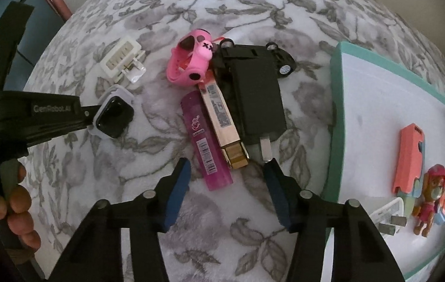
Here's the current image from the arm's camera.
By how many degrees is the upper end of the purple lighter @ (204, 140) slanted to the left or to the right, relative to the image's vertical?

19° left.

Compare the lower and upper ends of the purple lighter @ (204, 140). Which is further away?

Upper.

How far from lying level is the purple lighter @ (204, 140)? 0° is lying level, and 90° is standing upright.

2°.

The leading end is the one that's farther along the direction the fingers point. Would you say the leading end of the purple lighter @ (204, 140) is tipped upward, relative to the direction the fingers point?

Yes.

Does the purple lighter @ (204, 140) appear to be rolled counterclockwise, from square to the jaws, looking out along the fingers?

Yes.

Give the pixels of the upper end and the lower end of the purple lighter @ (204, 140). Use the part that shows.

(188, 92) and (221, 187)

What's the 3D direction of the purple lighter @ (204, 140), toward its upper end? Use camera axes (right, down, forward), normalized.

[-0.35, -0.91, 0.24]

